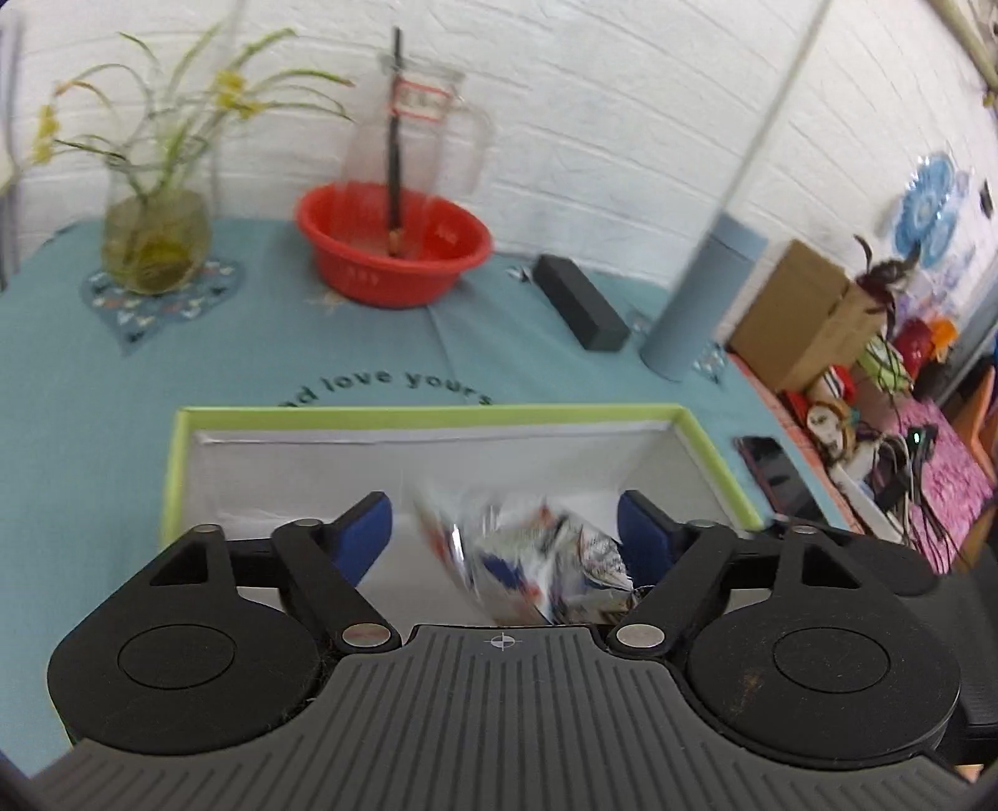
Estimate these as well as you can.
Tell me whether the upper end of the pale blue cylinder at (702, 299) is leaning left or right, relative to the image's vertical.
Right

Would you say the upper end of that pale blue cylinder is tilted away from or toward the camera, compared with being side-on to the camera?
Toward

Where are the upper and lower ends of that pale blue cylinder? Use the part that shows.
(743, 224) and (658, 374)

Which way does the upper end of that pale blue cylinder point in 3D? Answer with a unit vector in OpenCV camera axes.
(0.30, -0.72, -0.62)

